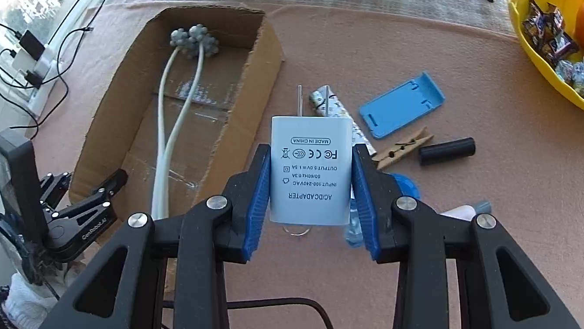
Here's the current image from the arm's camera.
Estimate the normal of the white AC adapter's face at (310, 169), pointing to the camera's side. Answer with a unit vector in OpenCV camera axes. x=-0.13, y=0.03, z=-0.99
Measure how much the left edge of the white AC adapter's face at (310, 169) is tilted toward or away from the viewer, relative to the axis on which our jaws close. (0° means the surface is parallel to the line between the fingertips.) away from the viewer by 4 degrees
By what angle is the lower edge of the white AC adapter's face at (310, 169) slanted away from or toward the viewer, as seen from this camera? away from the viewer by 3 degrees
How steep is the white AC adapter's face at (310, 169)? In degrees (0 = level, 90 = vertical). 16 degrees
